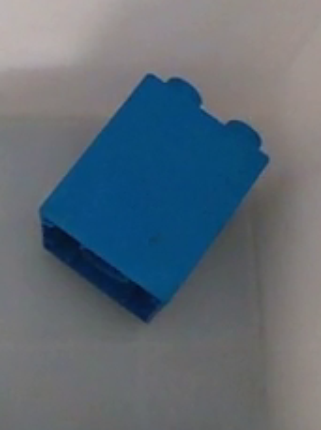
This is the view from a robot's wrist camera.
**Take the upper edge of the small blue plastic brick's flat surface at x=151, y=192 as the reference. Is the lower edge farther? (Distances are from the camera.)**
nope

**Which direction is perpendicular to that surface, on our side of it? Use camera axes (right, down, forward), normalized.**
[0.12, -0.27, -0.96]

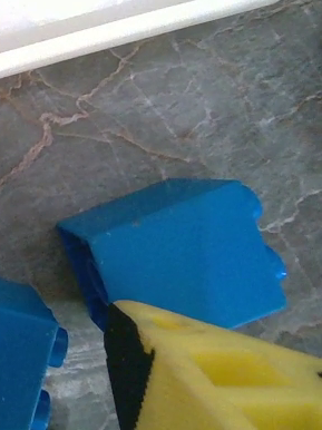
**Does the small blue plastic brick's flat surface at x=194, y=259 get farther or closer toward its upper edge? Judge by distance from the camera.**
closer

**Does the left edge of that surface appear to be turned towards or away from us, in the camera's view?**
towards us

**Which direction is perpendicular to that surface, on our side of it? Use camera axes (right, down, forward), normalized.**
[0.42, 0.08, -0.91]

